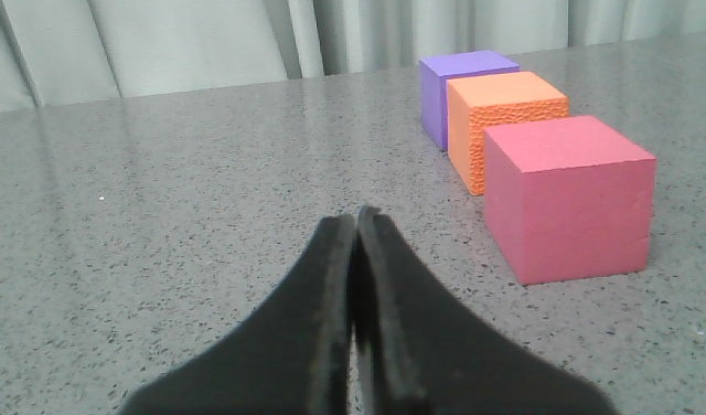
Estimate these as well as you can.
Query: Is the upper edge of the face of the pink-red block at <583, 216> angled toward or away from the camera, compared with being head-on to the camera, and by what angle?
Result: 31 degrees toward the camera
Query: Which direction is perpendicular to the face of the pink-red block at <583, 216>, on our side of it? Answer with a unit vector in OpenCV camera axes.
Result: x=0.04, y=0.48, z=-0.88
